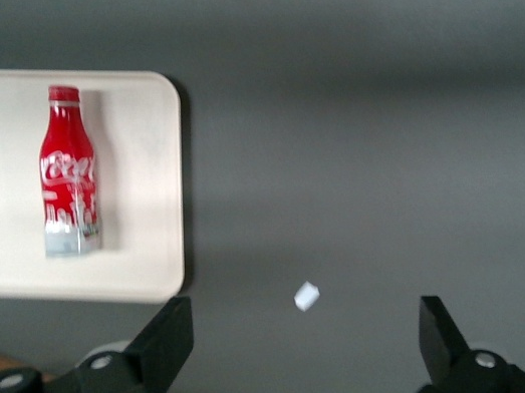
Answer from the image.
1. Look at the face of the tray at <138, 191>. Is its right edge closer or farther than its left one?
closer
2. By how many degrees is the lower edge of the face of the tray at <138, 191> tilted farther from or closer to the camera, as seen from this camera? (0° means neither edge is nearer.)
9 deg farther
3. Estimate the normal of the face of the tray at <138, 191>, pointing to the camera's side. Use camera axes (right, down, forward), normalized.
[-0.19, 0.15, -0.97]
